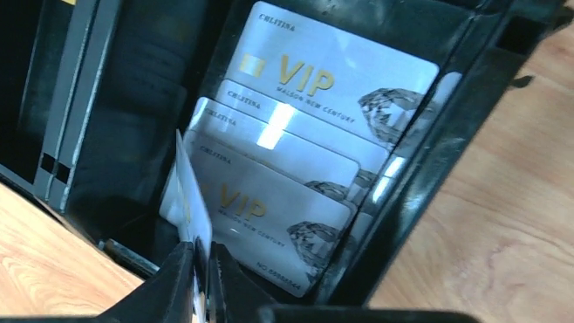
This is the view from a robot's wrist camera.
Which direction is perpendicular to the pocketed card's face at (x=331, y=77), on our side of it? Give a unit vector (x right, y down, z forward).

x=-0.21, y=0.03, z=-0.98

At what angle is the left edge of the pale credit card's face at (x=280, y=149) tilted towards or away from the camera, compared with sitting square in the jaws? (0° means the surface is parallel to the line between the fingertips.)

24° away

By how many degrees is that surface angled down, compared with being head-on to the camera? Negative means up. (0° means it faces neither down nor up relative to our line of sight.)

0

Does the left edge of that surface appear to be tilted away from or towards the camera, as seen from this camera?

away

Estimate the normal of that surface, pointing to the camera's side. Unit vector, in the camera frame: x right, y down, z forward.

x=-0.20, y=0.04, z=-0.98

